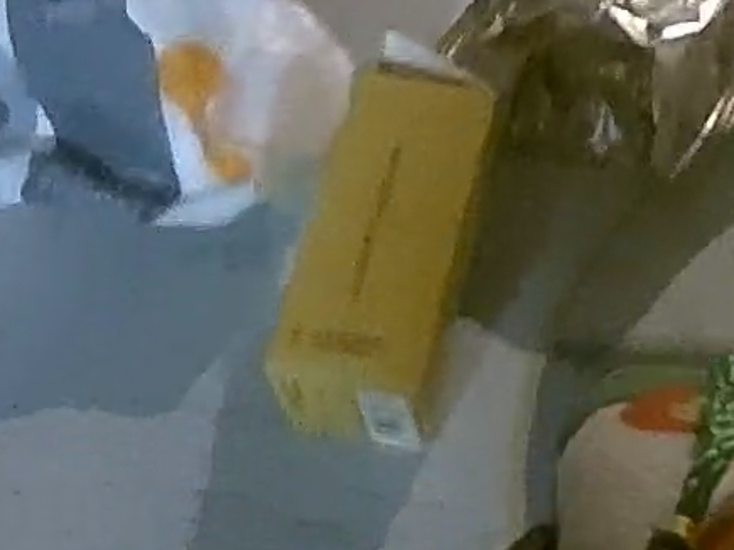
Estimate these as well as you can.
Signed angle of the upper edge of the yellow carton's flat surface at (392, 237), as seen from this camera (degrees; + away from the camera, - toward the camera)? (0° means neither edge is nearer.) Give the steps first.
Normal (right, down, forward): [-0.11, -0.48, -0.87]
Result: 31
